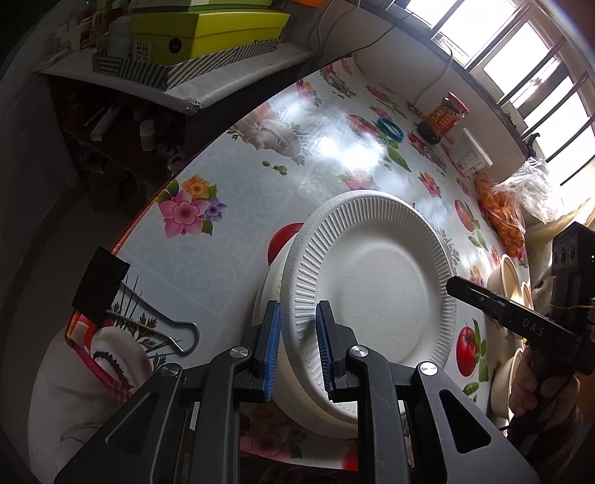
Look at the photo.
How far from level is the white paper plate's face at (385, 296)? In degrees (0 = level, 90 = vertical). 5°
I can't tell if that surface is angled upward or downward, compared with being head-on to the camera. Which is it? Up
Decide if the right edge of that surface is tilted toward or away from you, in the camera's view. Away
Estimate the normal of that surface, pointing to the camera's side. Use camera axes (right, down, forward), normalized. x=0.35, y=-0.34, z=-0.87
